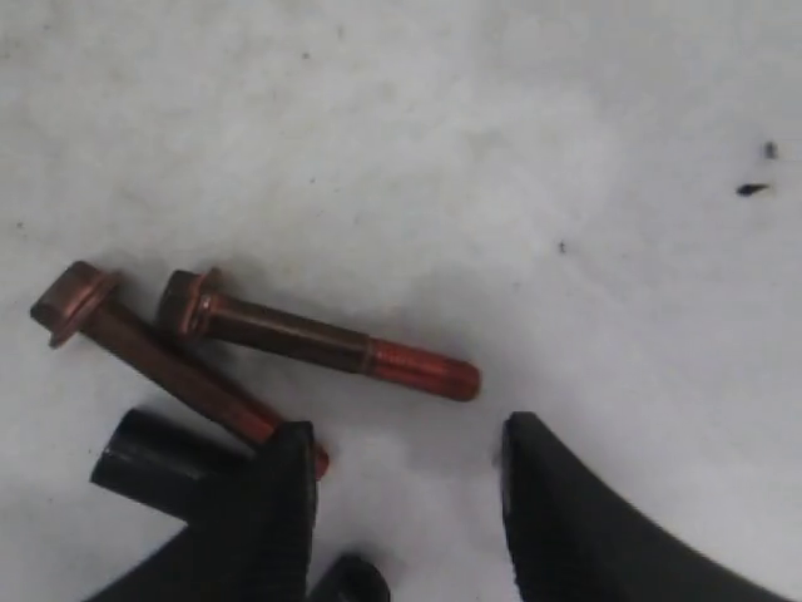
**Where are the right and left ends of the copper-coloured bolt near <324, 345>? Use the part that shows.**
<479, 385> and <160, 302>

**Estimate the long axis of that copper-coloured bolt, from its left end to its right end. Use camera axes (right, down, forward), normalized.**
[0.93, 0.27, 0.24]

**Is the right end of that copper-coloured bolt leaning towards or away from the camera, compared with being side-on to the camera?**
away from the camera

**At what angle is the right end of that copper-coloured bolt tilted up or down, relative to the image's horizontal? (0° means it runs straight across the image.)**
15 deg down

